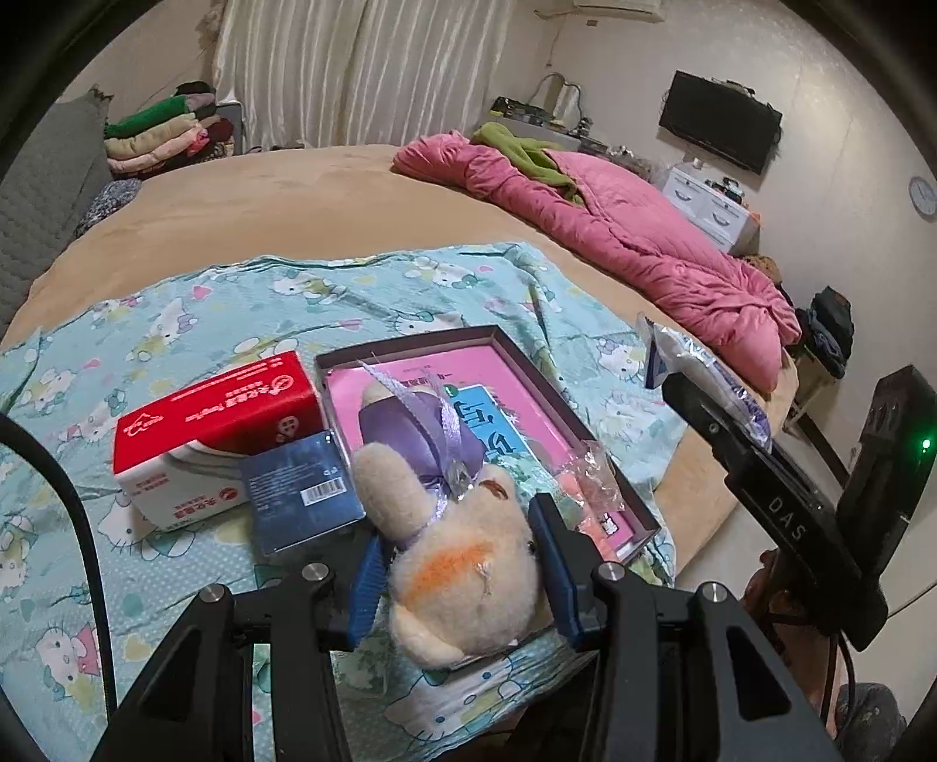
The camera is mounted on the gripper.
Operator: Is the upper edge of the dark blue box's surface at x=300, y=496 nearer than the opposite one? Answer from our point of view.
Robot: Nope.
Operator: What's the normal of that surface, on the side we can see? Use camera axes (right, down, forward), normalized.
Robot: (0.20, -0.66, -0.73)
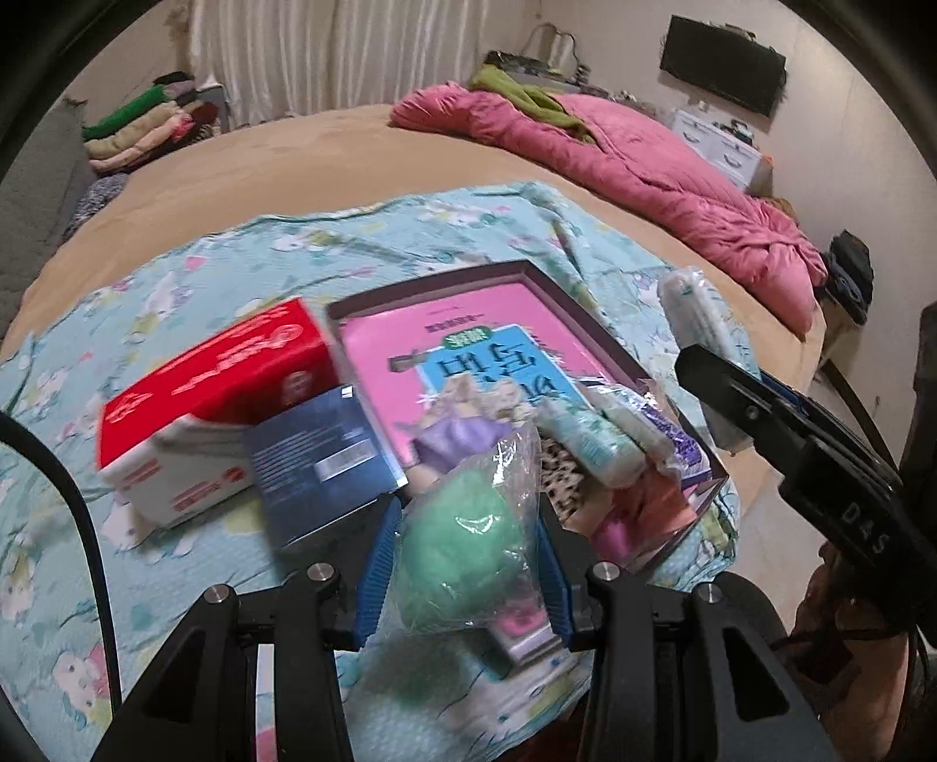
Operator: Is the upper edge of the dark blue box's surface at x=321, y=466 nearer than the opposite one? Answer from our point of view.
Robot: Nope.
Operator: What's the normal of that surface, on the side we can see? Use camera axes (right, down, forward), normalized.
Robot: (0.12, -0.58, -0.80)
